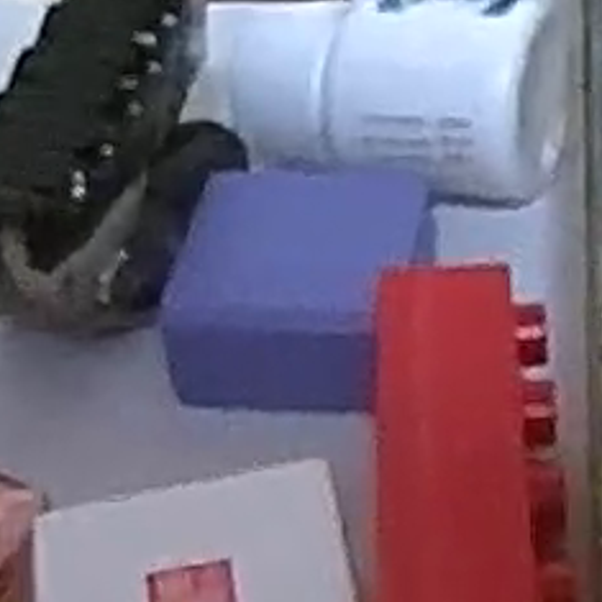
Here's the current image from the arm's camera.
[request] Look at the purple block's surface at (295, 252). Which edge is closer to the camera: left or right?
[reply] the right edge
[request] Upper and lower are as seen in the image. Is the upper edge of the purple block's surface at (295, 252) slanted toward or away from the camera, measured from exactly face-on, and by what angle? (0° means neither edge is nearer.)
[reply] away from the camera by 50 degrees
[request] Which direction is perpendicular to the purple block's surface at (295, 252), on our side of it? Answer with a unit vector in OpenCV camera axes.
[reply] [-0.11, -0.74, -0.66]
